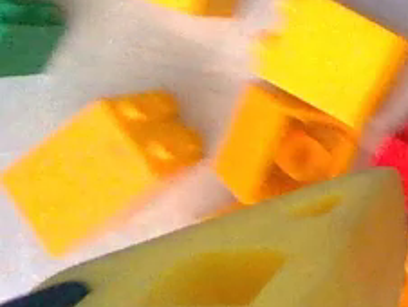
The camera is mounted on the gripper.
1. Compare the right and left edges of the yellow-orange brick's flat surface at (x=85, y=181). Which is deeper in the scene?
left
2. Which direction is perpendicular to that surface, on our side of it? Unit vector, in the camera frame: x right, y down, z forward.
[-0.44, 0.12, -0.89]
